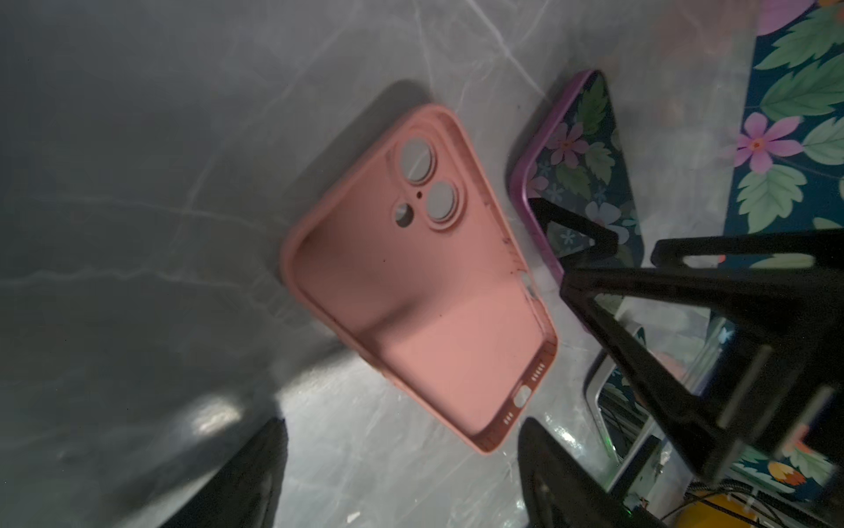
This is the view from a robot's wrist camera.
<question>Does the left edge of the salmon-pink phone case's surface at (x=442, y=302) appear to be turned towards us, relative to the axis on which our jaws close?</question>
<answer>yep</answer>
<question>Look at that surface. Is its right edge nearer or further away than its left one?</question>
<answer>further away</answer>
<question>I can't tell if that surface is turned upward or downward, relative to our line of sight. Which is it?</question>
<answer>down</answer>
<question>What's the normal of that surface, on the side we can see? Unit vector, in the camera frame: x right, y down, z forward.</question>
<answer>x=0.56, y=0.23, z=-0.80</answer>
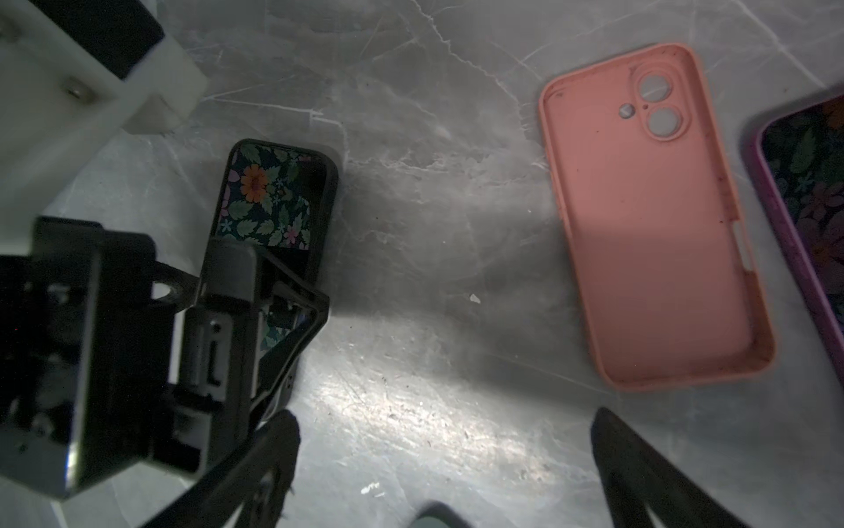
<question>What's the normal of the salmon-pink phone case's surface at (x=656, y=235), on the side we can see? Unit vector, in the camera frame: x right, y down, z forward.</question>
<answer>x=-0.24, y=-0.06, z=-0.97</answer>
